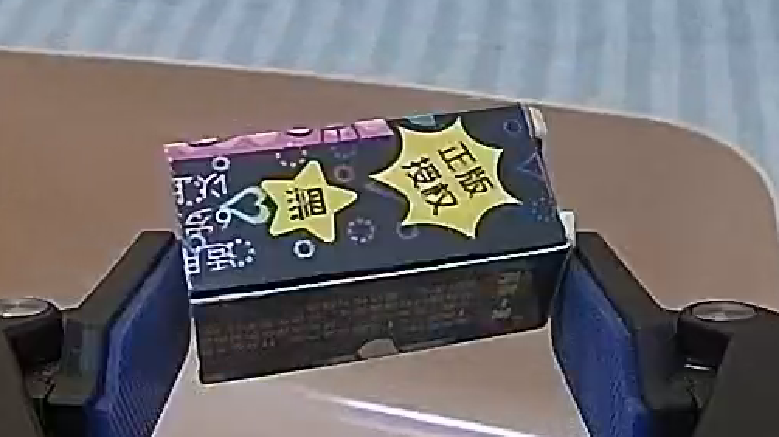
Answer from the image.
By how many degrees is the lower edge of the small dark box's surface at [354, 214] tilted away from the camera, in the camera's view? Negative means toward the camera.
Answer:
-30
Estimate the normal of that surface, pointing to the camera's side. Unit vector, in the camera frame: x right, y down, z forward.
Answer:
x=0.05, y=-0.49, z=-0.87
